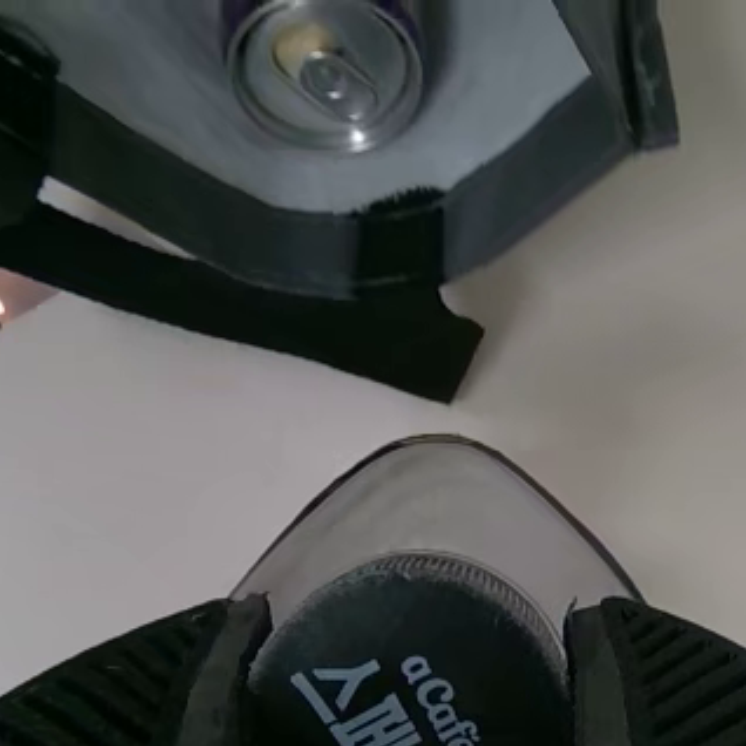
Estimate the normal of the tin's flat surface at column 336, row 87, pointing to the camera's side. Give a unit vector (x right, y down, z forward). x=0.12, y=0.75, z=-0.65
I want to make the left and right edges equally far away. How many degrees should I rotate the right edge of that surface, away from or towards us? Turn it 6° towards us
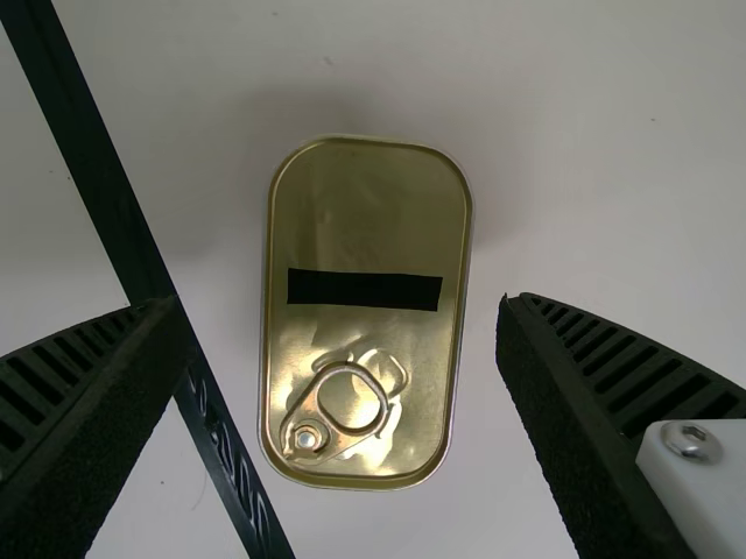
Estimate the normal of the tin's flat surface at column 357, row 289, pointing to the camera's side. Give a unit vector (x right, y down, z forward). x=0.01, y=0.17, z=-0.99
